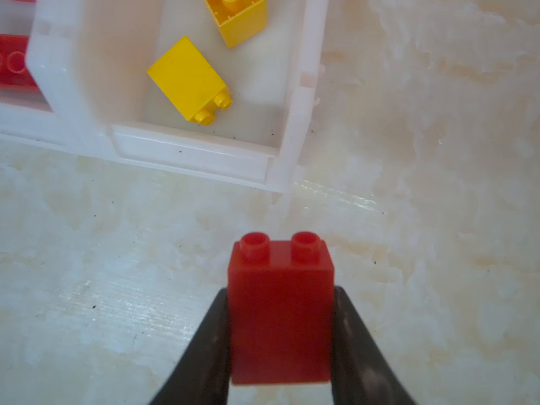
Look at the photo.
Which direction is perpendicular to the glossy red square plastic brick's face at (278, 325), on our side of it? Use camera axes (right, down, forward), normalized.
x=0.00, y=0.33, z=-0.95

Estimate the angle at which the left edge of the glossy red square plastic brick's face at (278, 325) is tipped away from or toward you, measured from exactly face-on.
toward by 2 degrees

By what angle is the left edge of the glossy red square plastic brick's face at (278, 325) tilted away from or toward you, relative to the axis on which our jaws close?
toward by 1 degree

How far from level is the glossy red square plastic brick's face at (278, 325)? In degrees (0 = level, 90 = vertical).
10 degrees

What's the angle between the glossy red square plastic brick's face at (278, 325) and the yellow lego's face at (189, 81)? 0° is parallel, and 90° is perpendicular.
9 degrees

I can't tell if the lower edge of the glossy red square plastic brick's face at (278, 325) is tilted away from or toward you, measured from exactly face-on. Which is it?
away

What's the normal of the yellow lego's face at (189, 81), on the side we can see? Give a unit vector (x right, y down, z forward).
x=0.00, y=0.18, z=-0.98

